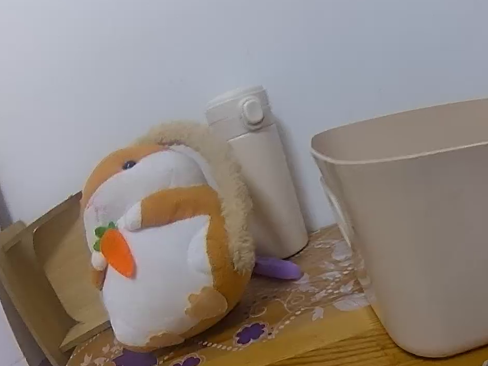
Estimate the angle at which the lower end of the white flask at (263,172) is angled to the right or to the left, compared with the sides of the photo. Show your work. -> Ends: lower (294,255); upper (236,89)
Result: To the right by 19 deg
